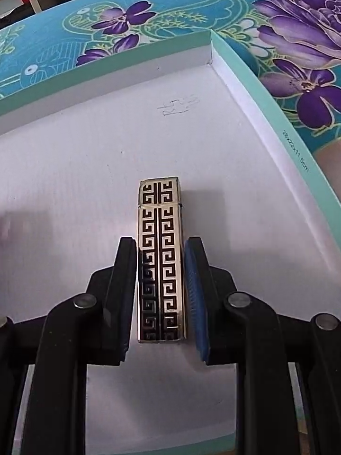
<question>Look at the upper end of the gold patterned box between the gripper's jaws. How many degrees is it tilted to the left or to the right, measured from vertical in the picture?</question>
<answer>1° left</answer>
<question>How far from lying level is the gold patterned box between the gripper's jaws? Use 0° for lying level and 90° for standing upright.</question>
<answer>0°</answer>
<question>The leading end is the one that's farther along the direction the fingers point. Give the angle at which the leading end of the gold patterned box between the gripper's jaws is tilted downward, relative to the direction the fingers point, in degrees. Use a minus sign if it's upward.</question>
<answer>-44</answer>
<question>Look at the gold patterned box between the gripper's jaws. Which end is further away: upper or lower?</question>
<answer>Upper</answer>
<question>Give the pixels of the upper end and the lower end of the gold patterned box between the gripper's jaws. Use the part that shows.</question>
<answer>158,177 and 160,341</answer>
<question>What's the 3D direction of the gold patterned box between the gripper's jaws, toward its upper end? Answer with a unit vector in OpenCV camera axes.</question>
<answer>[-0.03, -0.94, 0.35]</answer>
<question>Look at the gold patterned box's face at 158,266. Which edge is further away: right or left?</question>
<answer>Left</answer>
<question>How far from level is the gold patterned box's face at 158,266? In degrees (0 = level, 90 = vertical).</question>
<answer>1°</answer>
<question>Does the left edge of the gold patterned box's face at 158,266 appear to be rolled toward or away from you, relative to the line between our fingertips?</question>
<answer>Away</answer>
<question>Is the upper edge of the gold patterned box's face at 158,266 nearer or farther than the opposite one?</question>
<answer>Farther</answer>
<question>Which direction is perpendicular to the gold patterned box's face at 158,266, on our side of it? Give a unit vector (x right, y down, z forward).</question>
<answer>[-0.15, -0.34, -0.93]</answer>
